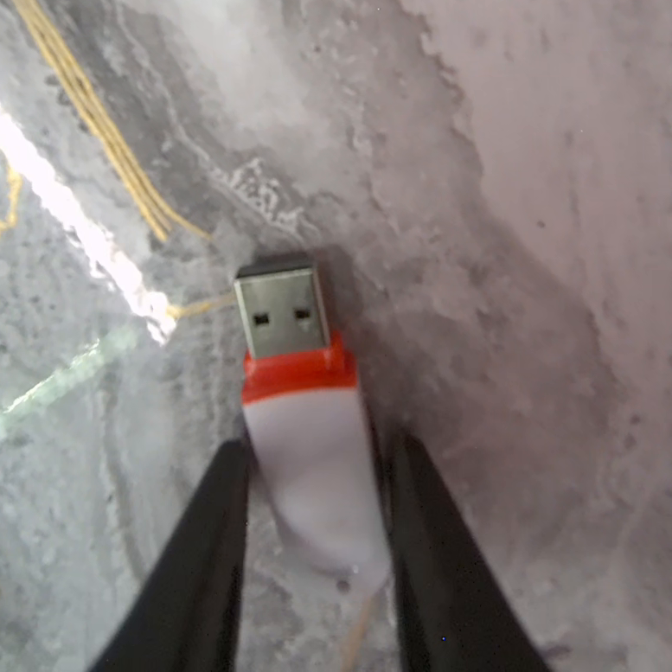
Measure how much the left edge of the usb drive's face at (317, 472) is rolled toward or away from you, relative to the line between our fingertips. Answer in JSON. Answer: {"direction": "away", "degrees": 1}
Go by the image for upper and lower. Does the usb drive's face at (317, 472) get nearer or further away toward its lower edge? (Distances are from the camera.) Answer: Further away.
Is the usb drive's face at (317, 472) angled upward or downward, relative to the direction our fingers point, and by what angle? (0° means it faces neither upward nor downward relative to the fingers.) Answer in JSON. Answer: {"direction": "up", "degrees": 7}
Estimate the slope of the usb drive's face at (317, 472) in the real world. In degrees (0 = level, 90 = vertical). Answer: 4°.
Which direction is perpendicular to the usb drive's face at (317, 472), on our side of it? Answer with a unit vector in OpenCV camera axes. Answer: (0.01, 0.60, -0.80)
